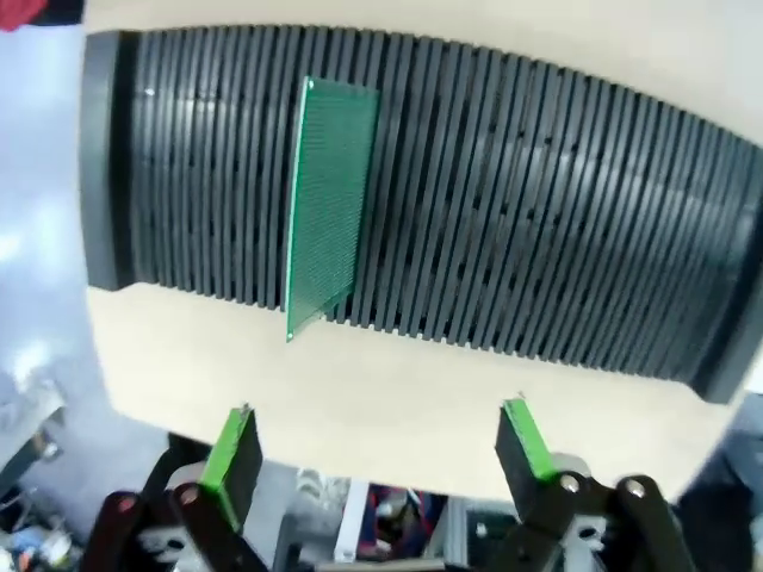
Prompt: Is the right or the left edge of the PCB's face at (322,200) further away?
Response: Right

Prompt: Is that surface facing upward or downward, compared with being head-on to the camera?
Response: Down

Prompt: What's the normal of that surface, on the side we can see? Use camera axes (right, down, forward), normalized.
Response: x=0.92, y=0.27, z=-0.28

